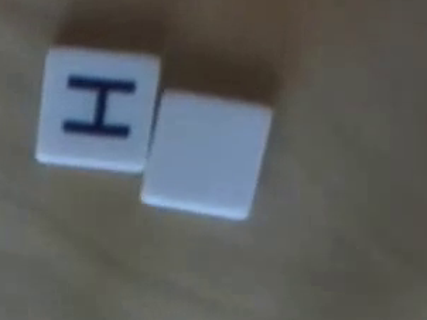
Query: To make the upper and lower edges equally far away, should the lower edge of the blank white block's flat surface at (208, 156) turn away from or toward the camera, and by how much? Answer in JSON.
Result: {"turn": "away", "degrees": 1}
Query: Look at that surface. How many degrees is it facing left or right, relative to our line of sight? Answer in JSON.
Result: {"direction": "right", "degrees": 7}
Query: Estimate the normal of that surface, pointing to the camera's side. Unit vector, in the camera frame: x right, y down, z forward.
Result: (0.13, -0.01, -0.99)
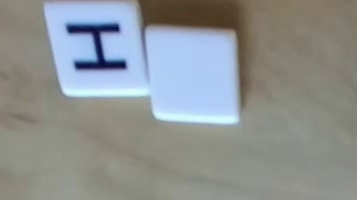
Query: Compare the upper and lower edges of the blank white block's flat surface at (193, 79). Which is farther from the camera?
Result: lower
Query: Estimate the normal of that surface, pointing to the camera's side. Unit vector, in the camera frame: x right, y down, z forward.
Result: (-0.28, 0.16, -0.94)
